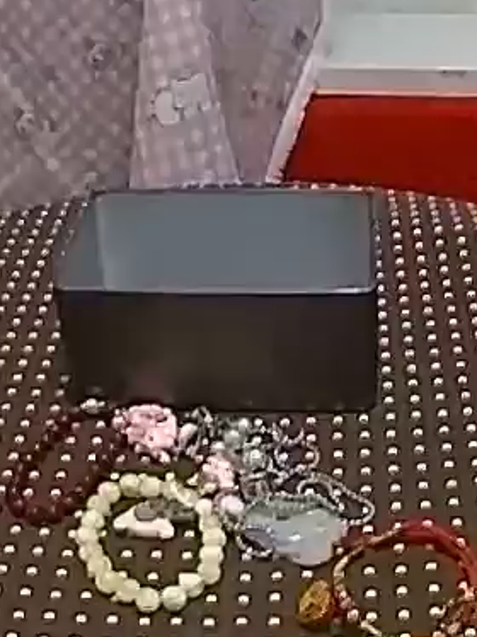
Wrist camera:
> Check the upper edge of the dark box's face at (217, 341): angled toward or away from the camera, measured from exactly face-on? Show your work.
Normal (right, down, forward): [-0.08, 0.58, -0.81]
Result: toward
